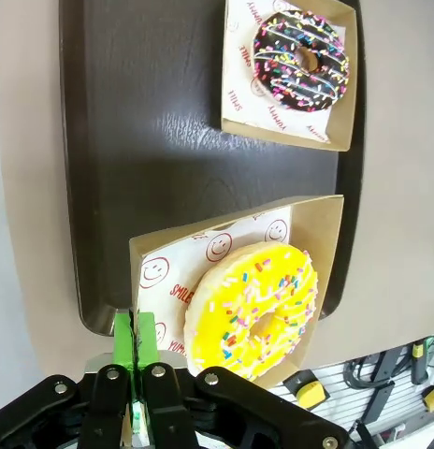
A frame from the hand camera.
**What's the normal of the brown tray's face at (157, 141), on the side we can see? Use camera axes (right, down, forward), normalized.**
x=0.22, y=0.30, z=-0.93

